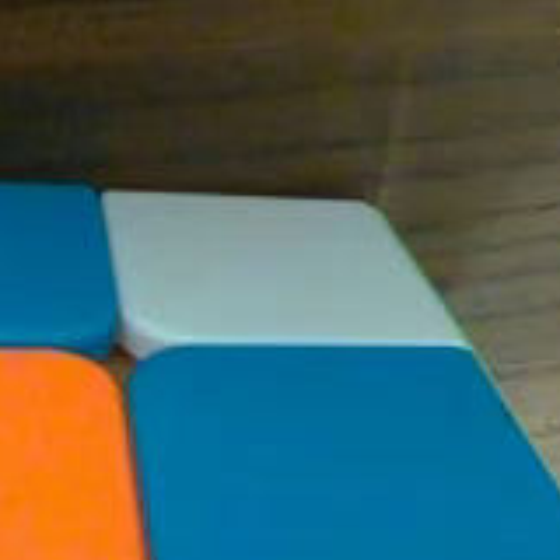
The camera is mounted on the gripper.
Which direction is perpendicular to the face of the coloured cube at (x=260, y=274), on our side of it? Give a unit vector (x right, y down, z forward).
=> x=0.15, y=-0.86, z=-0.49
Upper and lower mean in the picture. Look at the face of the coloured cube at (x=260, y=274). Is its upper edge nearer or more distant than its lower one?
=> More distant.
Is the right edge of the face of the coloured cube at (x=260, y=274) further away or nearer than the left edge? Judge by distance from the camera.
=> Further away.
